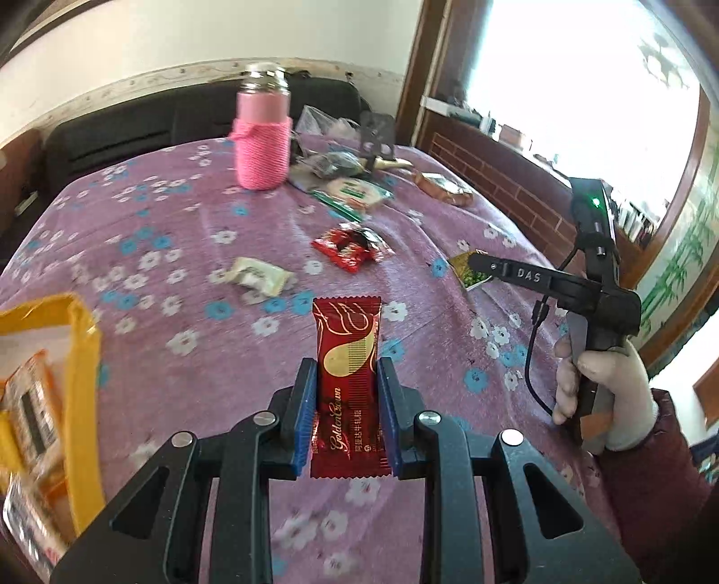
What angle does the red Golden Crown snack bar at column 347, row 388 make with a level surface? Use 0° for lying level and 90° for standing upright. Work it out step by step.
Ends: upper column 346, row 296; lower column 349, row 478
Axis, lower to upper (right, down, forward): x=-0.04, y=-0.87, z=0.48
Up: x=0.19, y=-0.68, z=-0.71
Result: 14°.

